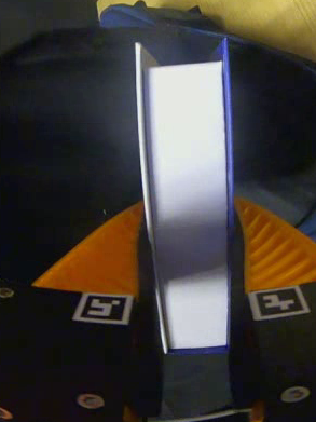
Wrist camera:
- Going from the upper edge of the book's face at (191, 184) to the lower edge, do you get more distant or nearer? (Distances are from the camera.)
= more distant
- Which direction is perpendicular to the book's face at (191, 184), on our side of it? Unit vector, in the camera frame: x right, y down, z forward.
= (-0.14, 0.31, -0.94)
